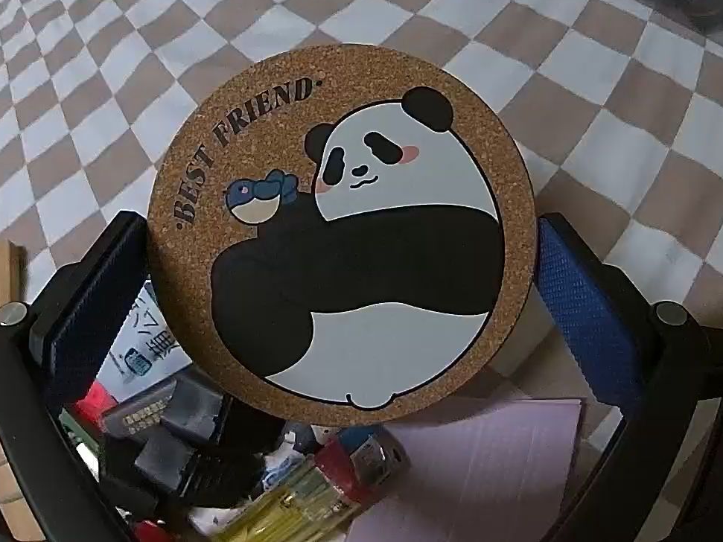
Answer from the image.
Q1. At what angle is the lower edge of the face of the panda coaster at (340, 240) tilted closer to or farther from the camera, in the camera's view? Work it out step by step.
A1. Normal (right, down, forward): (0.00, 0.15, -0.99)
Result: farther from the camera by 5°

